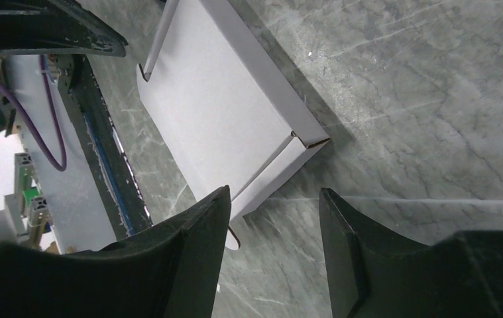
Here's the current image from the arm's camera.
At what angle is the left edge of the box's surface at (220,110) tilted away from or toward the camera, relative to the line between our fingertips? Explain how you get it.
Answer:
Normal (right, down, forward): x=-0.71, y=0.18, z=-0.68
Line between the fingertips: x=0.99, y=0.00, z=-0.13
Result: away from the camera by 39°
